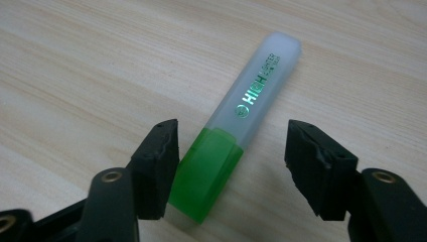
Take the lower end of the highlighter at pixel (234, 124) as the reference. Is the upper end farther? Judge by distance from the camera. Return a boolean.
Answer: True
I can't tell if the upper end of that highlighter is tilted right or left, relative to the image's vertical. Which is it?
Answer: Right
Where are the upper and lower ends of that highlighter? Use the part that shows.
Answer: (289, 36) and (180, 210)
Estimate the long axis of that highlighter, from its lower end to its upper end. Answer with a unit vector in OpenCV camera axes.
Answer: [0.53, -0.79, 0.31]
